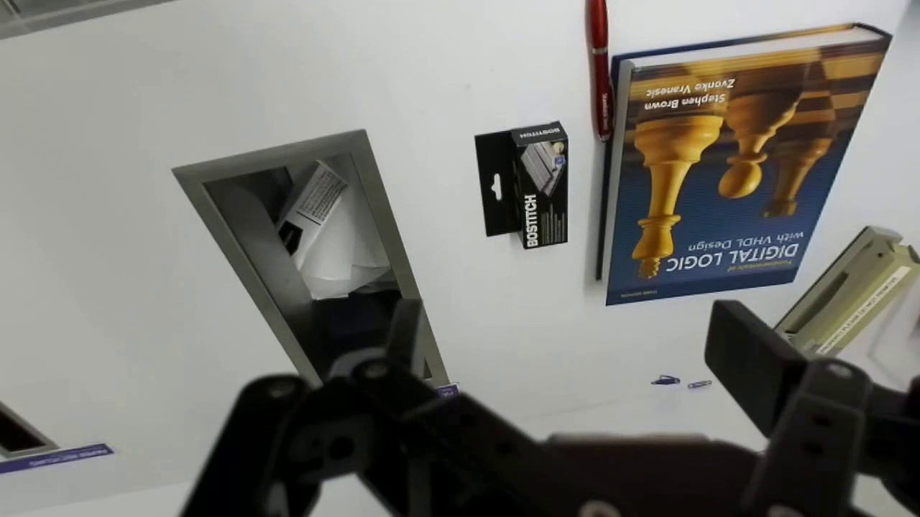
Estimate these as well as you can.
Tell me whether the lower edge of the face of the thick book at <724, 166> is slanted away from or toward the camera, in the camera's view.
away from the camera
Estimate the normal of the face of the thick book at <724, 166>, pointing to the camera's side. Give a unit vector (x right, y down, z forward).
x=0.05, y=0.64, z=-0.77
